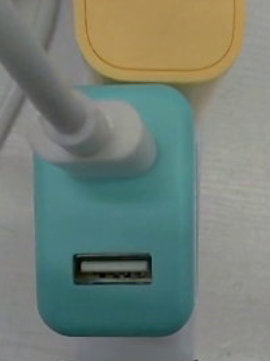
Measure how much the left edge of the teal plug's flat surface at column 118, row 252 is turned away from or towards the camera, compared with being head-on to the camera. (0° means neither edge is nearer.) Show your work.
Normal (right, down, forward): x=-0.01, y=0.00, z=-1.00
Result: Away by 2°.
